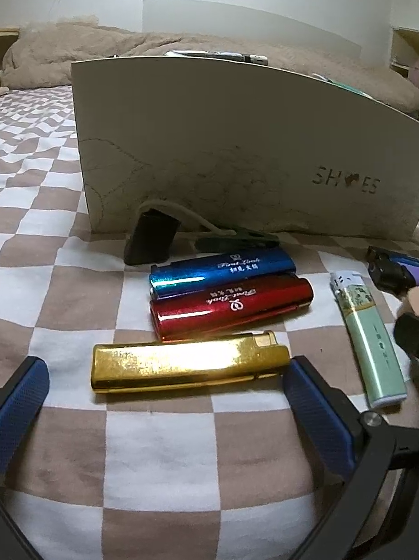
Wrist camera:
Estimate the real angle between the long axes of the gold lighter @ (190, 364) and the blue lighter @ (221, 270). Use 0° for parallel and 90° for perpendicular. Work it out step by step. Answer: Ends: right (289, 351); left (90, 370)
Axis, left to right (right, down, forward): x=0.97, y=-0.06, z=0.23
Other ends: right (293, 255); left (149, 284)
Other axis, left to right: x=0.92, y=-0.19, z=0.33
Result: 10°
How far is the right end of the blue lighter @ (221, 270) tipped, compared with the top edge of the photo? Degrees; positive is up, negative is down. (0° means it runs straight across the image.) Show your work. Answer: Ends: right (293, 255); left (149, 284)
Result: 11
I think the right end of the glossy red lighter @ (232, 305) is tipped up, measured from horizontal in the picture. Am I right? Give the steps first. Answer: Ends: right (311, 285); left (153, 323)
Result: yes
